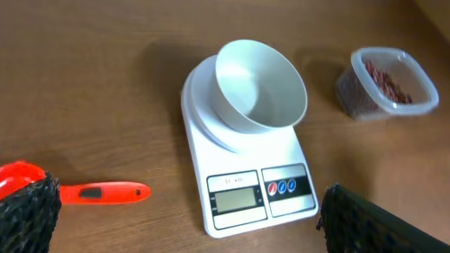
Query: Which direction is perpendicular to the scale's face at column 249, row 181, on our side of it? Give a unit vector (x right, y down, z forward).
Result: x=0.46, y=-0.30, z=-0.83
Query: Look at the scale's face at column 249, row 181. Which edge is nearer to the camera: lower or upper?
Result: Lower.
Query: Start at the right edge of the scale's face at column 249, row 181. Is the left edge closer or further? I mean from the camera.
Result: Closer.
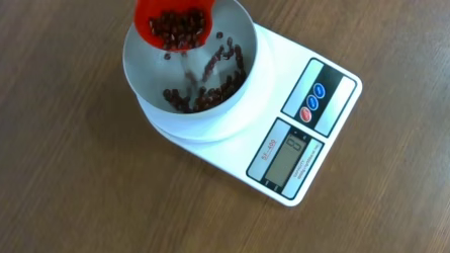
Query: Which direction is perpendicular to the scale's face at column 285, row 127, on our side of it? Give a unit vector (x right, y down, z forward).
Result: x=-0.10, y=-0.25, z=-0.96
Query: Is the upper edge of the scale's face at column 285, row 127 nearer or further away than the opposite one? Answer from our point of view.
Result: Further away.
